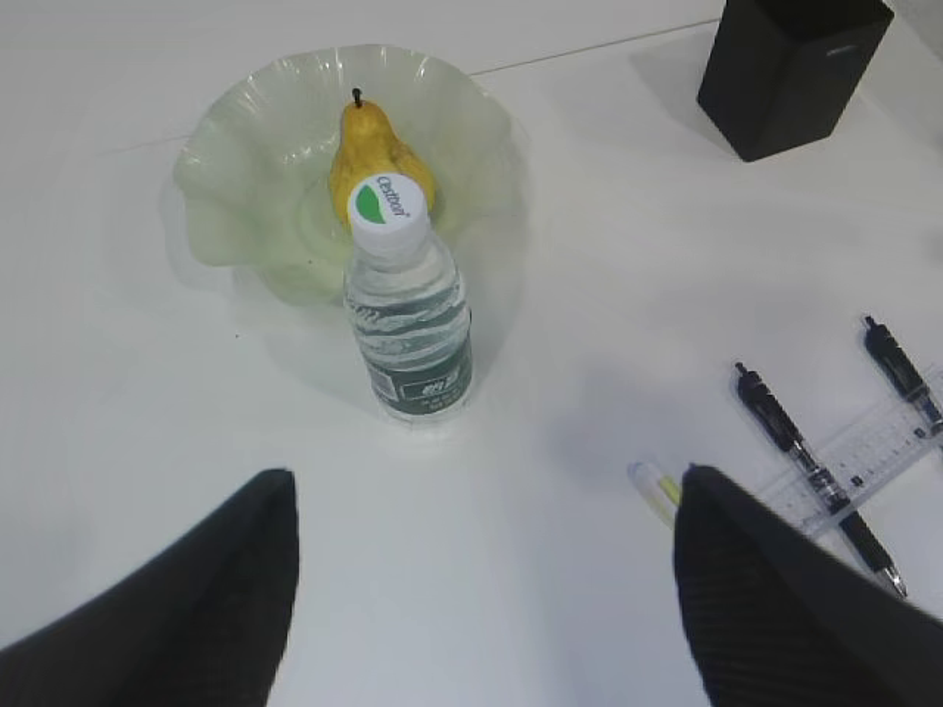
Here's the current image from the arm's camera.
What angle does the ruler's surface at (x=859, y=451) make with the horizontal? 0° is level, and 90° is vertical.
9 degrees
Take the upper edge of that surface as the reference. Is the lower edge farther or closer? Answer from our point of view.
Closer
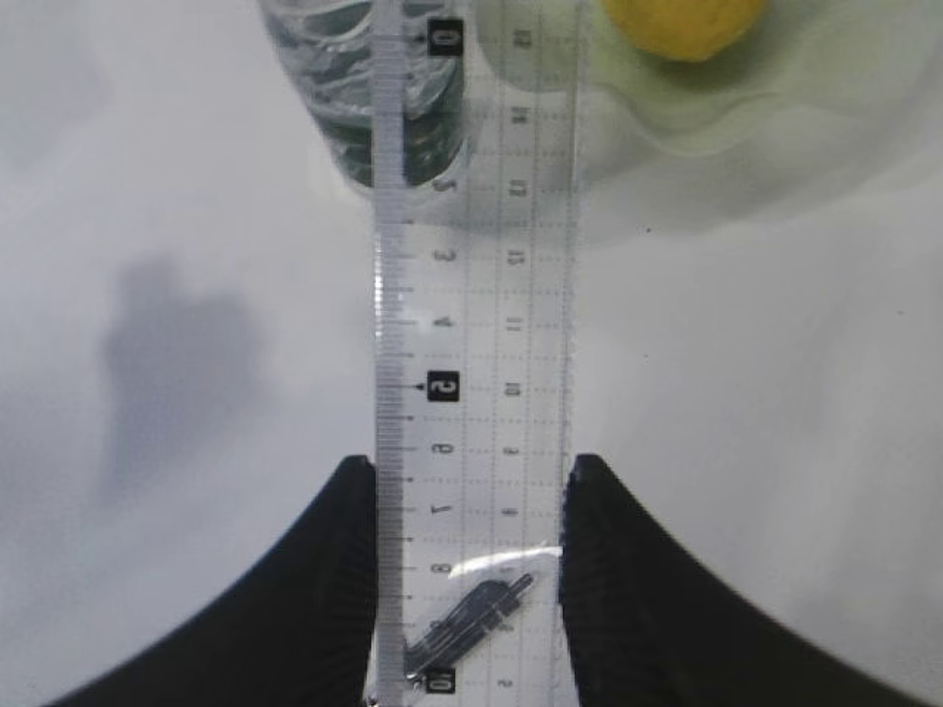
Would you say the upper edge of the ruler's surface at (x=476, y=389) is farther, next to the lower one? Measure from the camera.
No
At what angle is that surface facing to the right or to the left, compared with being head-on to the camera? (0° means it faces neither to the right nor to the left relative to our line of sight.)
6 degrees right
